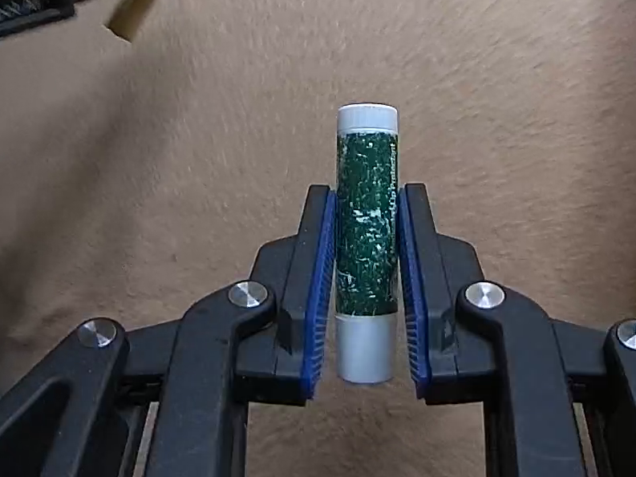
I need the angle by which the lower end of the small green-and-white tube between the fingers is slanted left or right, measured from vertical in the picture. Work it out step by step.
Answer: Ends: lower [368, 383]; upper [365, 103]
Result: Right by 1 degree
